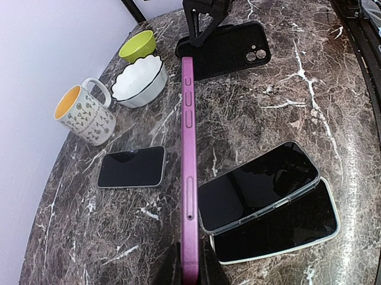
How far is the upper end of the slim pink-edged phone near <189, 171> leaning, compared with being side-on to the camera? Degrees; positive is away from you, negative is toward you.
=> 31
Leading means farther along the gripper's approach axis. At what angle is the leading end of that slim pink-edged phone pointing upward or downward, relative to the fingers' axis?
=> 36 deg up
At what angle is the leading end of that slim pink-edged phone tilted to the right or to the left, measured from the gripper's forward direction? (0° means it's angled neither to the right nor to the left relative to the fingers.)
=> 0 deg
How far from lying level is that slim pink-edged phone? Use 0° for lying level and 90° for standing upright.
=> 1 deg
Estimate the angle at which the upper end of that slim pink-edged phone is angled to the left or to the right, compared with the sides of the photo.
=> 1 deg left
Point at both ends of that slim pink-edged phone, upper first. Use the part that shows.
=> <187, 57> and <190, 284>
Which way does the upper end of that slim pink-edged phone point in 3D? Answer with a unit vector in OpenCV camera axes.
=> x=-0.02, y=-0.87, z=0.50
